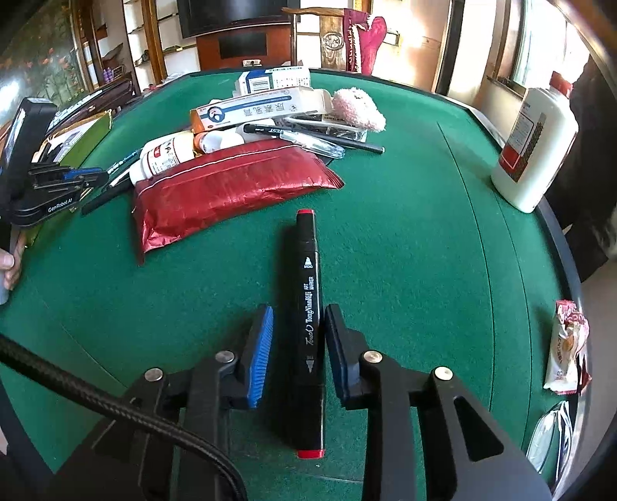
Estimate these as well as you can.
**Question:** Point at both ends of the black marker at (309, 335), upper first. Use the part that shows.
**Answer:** (307, 209) and (309, 458)

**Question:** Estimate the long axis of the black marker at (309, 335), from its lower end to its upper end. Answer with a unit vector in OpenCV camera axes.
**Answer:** x=-0.02, y=-0.86, z=0.51

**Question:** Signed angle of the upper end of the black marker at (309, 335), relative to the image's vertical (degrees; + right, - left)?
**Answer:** 0

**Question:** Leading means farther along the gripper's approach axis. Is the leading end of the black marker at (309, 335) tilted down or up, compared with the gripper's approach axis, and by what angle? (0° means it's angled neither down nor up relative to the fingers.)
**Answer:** Up by 45 deg.

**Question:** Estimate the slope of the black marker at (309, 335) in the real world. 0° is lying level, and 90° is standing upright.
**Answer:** 5 deg.

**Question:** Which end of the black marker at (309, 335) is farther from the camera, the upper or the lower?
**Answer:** The upper end.

